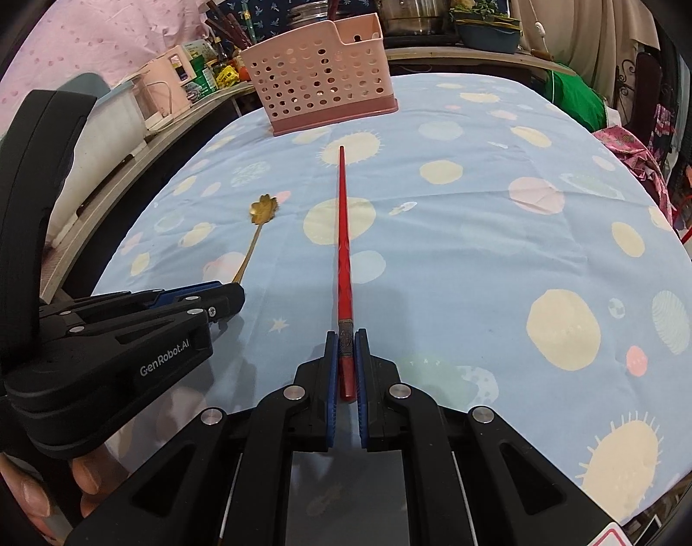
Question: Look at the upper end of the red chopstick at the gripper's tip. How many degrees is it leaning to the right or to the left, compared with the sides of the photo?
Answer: 2° left

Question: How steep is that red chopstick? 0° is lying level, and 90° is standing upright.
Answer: 2°

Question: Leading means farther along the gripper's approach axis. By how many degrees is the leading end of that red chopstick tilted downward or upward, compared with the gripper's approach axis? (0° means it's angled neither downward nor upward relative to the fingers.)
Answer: 35° up

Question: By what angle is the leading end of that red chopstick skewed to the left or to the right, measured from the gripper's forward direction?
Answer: 2° left

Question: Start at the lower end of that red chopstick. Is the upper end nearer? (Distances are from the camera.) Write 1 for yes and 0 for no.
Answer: 0

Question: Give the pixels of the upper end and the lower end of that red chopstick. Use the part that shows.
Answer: (341, 146) and (348, 402)

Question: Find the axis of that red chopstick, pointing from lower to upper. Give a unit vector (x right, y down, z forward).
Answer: [-0.03, -0.77, 0.64]

